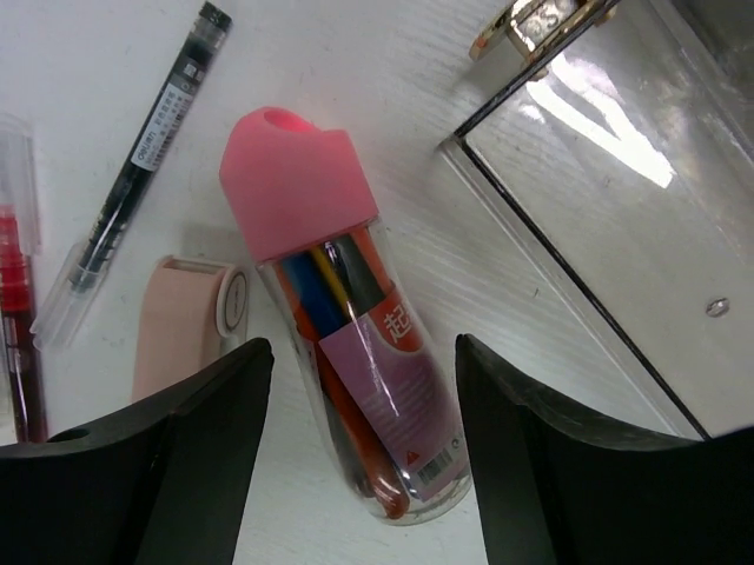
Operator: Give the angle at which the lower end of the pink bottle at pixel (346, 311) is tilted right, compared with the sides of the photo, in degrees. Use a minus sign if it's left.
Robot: 22
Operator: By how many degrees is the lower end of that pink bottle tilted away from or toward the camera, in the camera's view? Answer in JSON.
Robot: {"direction": "away", "degrees": 11}
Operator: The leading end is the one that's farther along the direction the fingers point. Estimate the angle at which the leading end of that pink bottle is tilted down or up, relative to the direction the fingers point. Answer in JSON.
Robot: {"direction": "up", "degrees": 48}
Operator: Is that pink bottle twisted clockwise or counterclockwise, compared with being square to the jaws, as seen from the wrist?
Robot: counterclockwise
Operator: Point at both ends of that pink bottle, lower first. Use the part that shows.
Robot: (431, 518) and (263, 107)
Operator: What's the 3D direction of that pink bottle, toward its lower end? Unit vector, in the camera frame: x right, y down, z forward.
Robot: x=0.37, y=0.92, z=0.13
